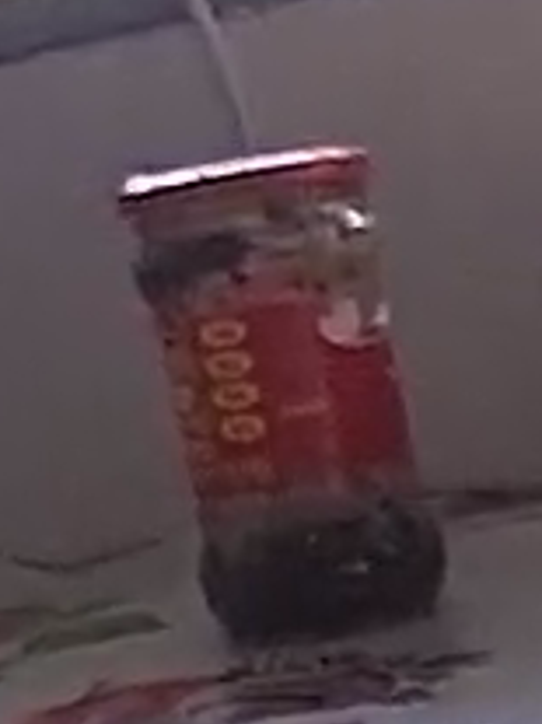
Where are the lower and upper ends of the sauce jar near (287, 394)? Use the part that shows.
(327, 637) and (244, 155)
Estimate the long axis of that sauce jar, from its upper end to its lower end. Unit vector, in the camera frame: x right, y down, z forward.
(0.16, 0.98, 0.09)
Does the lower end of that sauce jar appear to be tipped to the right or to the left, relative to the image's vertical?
right
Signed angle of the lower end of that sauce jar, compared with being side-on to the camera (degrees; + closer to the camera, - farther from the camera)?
-6
